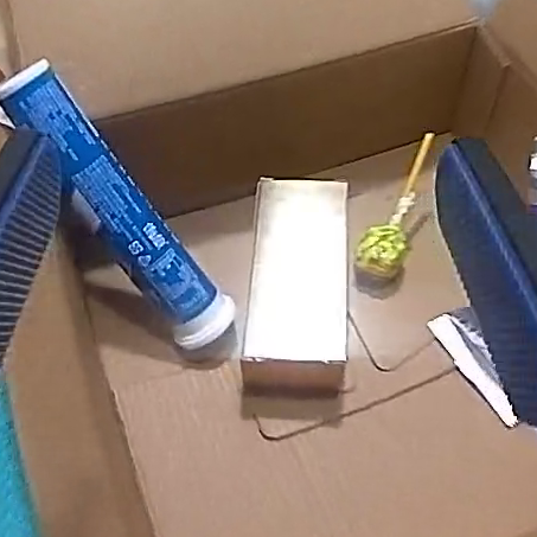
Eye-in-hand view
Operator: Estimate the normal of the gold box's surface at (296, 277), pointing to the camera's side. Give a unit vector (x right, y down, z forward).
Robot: x=-0.01, y=-0.52, z=-0.86
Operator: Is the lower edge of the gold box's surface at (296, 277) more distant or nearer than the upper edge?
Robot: nearer
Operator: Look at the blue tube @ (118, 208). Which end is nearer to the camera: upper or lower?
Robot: upper
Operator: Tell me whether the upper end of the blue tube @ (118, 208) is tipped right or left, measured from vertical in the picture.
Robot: left
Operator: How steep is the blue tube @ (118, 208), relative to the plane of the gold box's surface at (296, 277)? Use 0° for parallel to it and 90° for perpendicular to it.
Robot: 49°
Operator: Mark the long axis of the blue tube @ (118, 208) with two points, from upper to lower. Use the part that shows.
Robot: (26, 67) and (216, 343)
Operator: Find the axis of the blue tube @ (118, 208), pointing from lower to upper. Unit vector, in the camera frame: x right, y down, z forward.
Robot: x=-0.51, y=-0.76, z=-0.41
